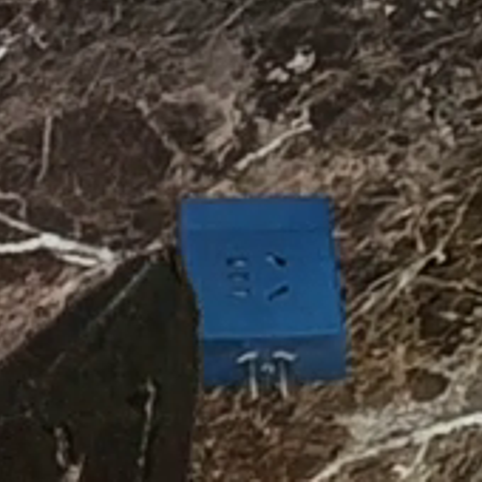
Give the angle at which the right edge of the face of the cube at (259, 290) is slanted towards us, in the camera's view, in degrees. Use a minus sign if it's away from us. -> 4
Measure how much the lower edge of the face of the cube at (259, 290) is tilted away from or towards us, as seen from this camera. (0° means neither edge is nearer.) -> towards by 23 deg
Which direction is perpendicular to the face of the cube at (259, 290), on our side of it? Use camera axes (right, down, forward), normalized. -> [-0.07, -0.43, -0.90]
